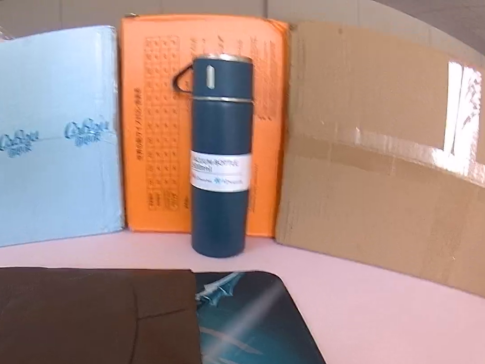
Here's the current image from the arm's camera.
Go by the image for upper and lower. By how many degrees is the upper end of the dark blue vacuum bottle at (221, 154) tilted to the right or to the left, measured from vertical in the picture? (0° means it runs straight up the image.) 2° right.
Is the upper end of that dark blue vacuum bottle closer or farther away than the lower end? Closer.
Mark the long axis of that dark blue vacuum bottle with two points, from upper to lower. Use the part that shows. (223, 54) and (216, 257)
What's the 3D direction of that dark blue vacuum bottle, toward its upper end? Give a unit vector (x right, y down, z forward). x=0.07, y=-0.97, z=-0.23
